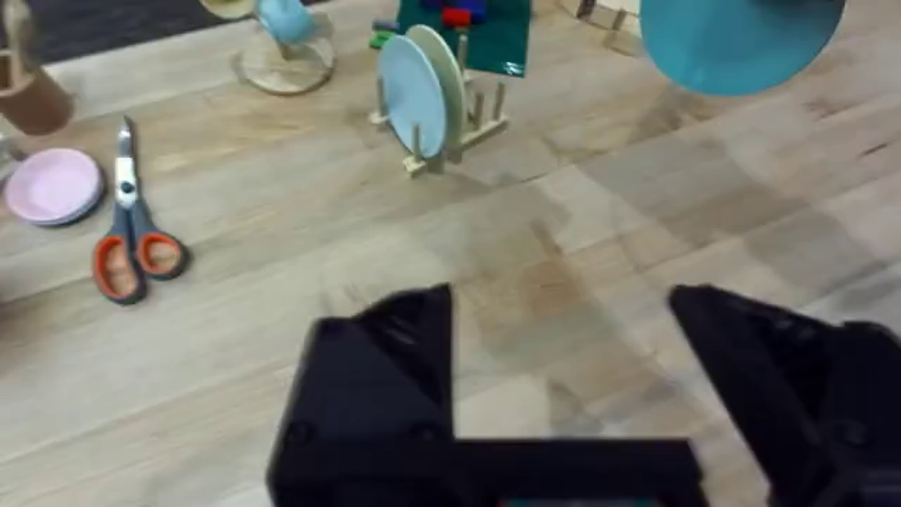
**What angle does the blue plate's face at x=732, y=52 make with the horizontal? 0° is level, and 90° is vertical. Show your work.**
Normal (right, down, forward): [-0.54, 0.55, -0.63]
Up: [0.07, -0.41, -0.91]
Result: 72°.

